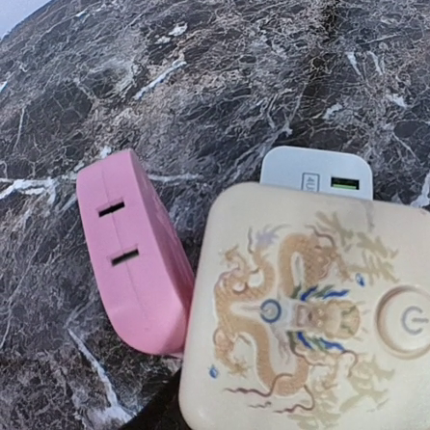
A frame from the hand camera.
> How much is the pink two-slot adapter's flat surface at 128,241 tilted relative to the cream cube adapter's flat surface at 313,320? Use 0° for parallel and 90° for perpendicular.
10 deg.
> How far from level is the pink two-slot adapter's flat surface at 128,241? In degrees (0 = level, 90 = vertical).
9 deg.
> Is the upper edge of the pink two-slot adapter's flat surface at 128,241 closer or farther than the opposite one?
Farther.
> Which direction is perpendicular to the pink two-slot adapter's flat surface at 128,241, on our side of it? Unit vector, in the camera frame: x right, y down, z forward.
(-0.02, -0.42, -0.91)
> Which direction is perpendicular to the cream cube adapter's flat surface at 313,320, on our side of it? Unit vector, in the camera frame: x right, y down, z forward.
(-0.18, -0.36, -0.92)
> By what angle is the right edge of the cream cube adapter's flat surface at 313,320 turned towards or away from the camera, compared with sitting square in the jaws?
Away from the camera by 4 deg.
